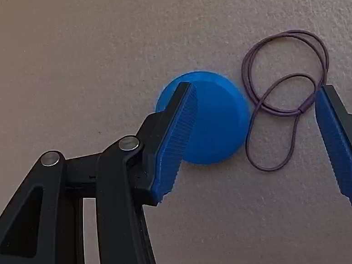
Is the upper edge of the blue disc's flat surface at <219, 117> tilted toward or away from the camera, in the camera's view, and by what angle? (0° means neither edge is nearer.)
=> toward by 1 deg
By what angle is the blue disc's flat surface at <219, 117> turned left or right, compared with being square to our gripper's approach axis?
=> right by 8 deg
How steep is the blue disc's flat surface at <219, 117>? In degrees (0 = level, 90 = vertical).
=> 3 deg
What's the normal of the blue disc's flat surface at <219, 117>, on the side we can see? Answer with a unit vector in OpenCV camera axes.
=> (-0.16, 0.07, -0.98)
